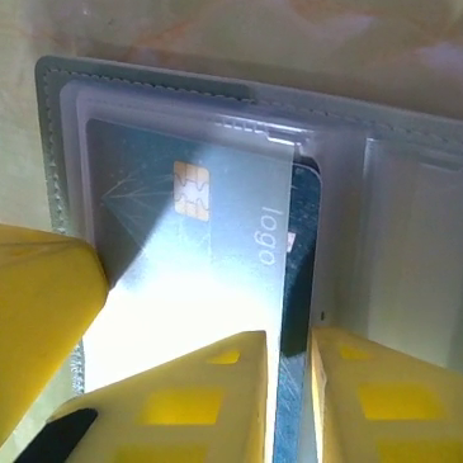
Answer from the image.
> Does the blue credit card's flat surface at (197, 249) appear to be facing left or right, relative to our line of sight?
left
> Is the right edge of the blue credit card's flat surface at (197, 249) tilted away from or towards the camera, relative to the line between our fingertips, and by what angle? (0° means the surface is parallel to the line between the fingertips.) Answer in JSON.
{"direction": "towards", "degrees": 28}
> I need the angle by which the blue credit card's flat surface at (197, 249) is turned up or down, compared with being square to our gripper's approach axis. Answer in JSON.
{"direction": "up", "degrees": 7}
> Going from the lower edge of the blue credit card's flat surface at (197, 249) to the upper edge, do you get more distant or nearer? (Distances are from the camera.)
nearer
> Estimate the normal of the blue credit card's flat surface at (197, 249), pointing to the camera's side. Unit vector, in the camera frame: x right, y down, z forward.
(-0.55, 0.40, -0.73)
